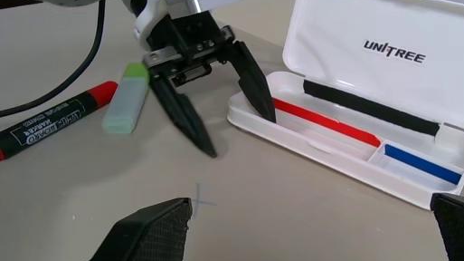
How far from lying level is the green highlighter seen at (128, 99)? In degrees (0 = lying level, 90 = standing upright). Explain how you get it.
Ends: upper (139, 62); lower (117, 135)
Axis, lower to upper (right, down, forward): [-0.04, -0.58, 0.81]
Up: [-0.07, -0.82, -0.57]
Result: 1 deg
